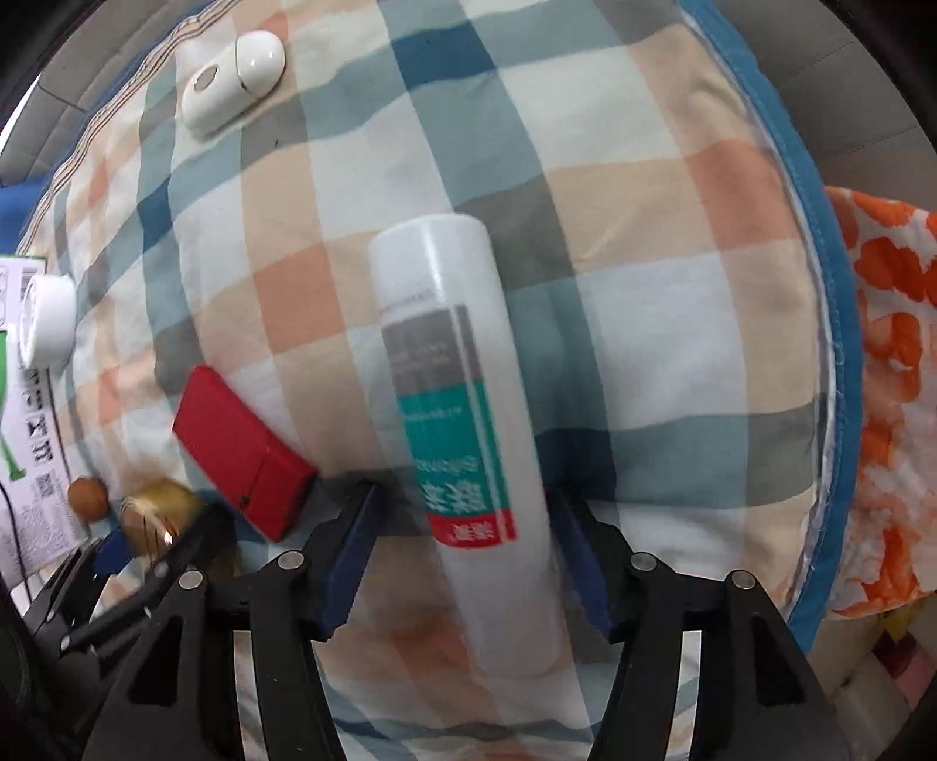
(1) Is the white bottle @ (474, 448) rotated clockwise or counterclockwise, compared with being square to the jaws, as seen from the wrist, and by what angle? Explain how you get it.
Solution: Ends: upper (423, 216); lower (525, 676)
Axis, lower to upper (right, down, forward): (-0.21, -0.97, -0.08)
Fingers: (-0.01, -0.21, 0.98)
Result: 13° counterclockwise
